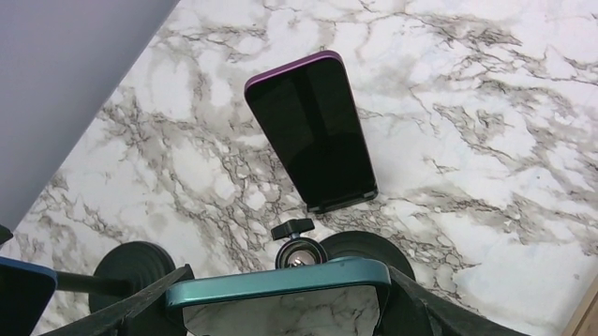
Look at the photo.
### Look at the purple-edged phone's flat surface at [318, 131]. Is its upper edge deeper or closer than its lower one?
Closer

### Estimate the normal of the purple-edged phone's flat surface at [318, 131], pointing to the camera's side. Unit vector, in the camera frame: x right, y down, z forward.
[0.09, 0.73, -0.68]

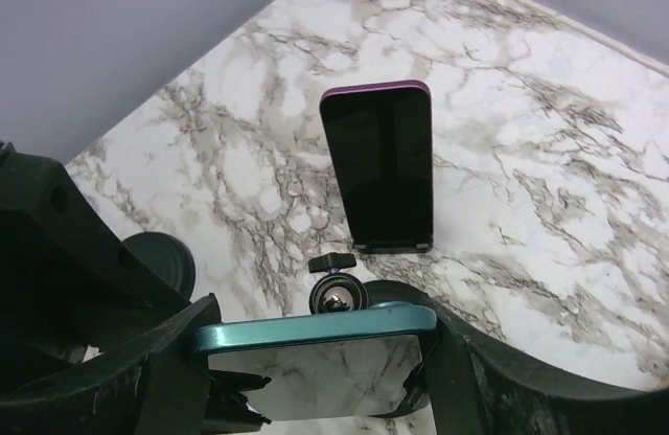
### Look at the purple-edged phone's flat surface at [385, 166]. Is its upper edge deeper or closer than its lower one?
Closer

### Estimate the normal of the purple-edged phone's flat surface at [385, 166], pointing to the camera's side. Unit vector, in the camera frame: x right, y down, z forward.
[-0.13, 0.74, -0.66]

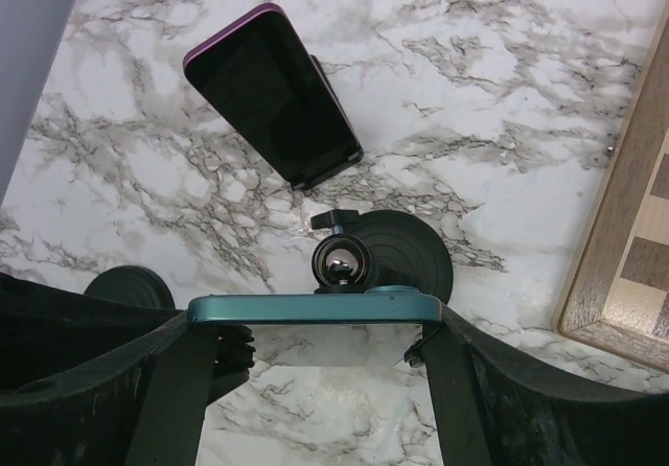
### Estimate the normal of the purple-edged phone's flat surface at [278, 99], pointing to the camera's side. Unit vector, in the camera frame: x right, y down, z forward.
[0.32, 0.81, -0.49]

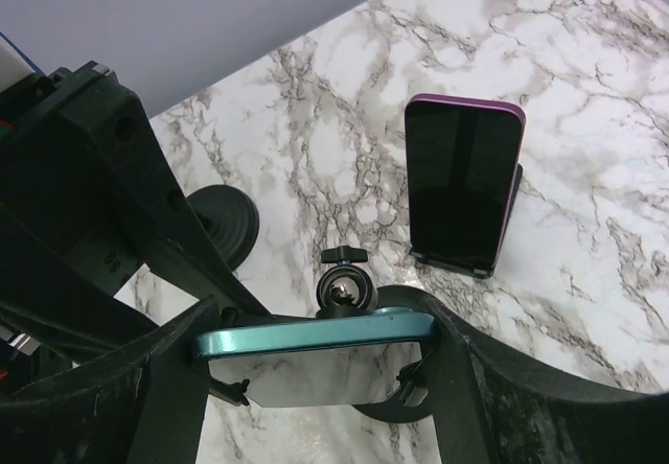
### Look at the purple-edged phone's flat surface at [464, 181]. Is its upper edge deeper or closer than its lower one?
Closer

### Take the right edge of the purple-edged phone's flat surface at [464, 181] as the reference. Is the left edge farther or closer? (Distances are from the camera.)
Farther

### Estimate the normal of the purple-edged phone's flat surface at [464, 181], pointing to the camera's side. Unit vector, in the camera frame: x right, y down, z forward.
[-0.43, 0.73, -0.54]

